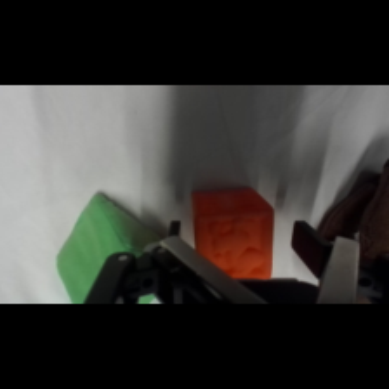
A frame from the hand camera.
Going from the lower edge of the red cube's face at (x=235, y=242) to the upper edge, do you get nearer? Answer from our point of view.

Yes.

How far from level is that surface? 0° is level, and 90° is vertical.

0°.

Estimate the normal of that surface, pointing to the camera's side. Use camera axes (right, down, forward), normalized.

x=0.03, y=0.26, z=-0.97

